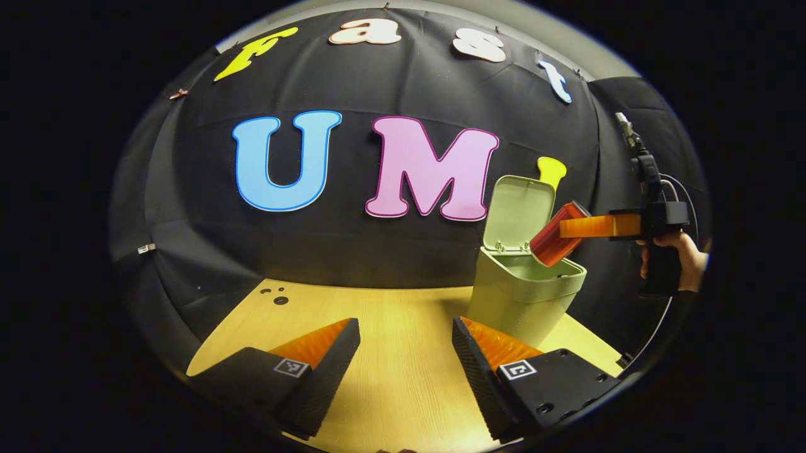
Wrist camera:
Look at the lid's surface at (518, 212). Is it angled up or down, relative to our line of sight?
Down.

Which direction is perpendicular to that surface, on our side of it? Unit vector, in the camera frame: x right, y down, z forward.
[0.07, 0.34, -0.94]

